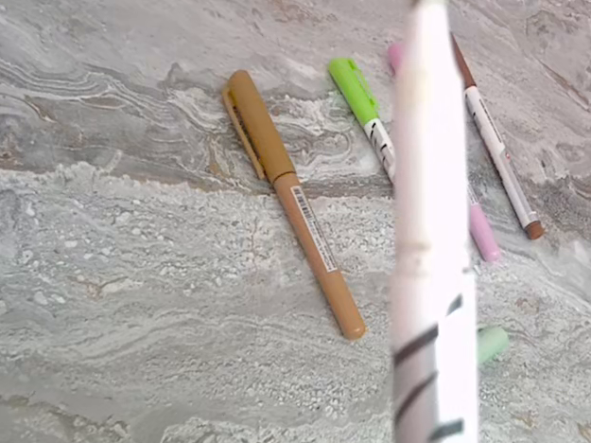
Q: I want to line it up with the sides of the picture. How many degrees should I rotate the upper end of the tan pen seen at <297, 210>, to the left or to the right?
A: turn it 26° to the right
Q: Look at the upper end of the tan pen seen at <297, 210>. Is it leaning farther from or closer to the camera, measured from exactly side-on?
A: farther from the camera
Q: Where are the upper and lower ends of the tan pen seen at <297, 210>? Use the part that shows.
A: <230, 74> and <359, 337>
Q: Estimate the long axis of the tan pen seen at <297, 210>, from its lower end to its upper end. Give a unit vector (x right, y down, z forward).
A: [-0.42, -0.84, 0.34]
